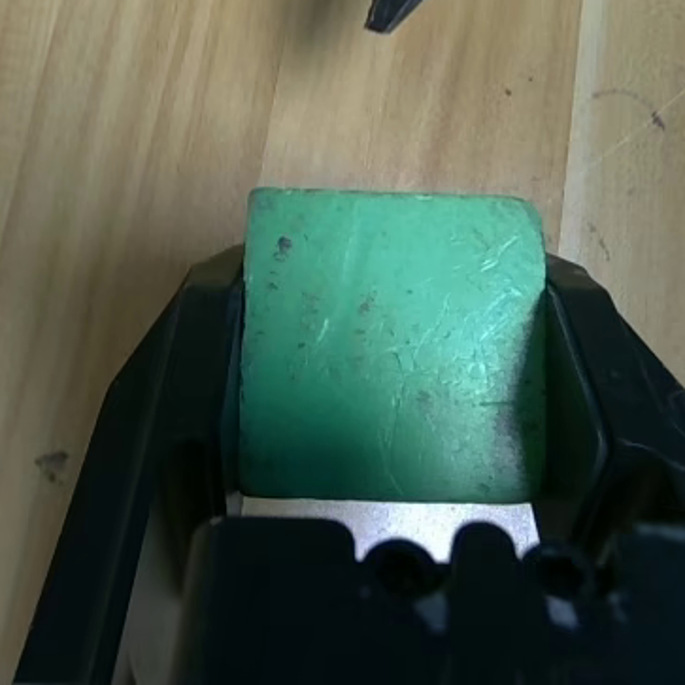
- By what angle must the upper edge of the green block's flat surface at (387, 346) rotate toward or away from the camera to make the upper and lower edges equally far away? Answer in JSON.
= {"turn": "toward", "degrees": 5}
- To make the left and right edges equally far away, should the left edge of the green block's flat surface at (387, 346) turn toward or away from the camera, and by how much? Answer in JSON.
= {"turn": "away", "degrees": 6}
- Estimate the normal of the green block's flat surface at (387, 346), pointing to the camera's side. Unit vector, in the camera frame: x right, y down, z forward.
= [0.04, -0.09, -0.99]
